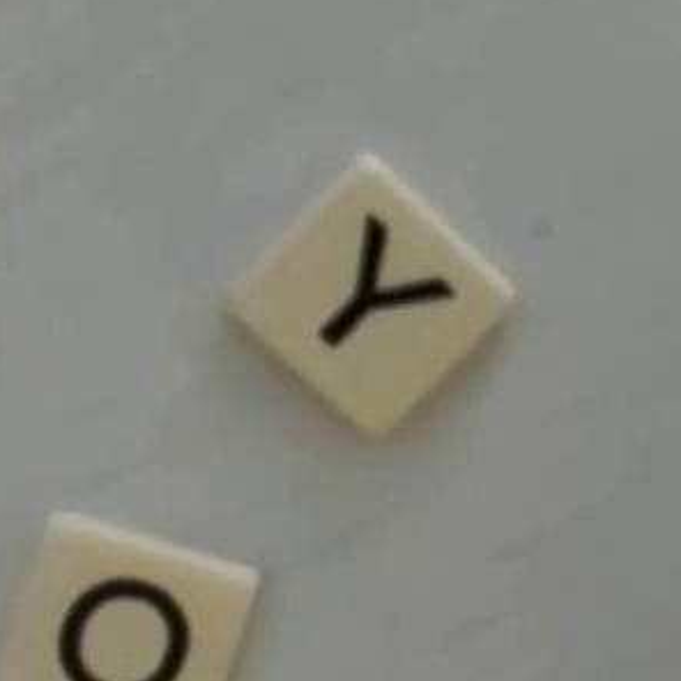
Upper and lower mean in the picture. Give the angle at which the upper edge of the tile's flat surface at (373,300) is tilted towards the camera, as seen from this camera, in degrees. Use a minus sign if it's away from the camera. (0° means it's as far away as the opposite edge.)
5
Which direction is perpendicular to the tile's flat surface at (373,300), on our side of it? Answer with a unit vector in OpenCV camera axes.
(-0.08, 0.12, -0.99)
